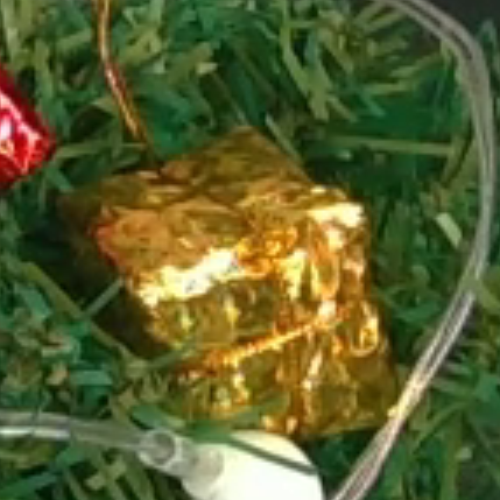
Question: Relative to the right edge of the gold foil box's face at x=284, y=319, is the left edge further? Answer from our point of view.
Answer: no

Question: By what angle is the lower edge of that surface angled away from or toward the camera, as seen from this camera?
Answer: away from the camera by 8°

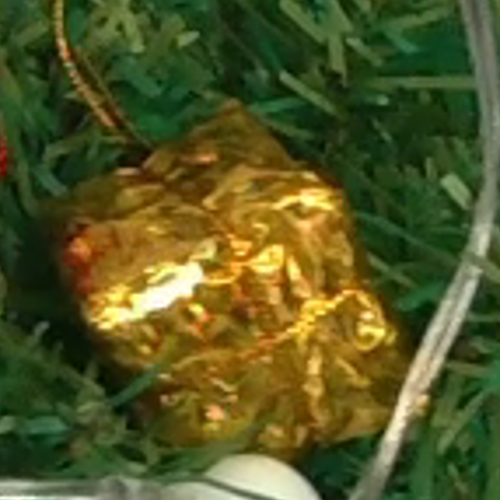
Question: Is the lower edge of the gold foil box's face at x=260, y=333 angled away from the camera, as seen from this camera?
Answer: yes

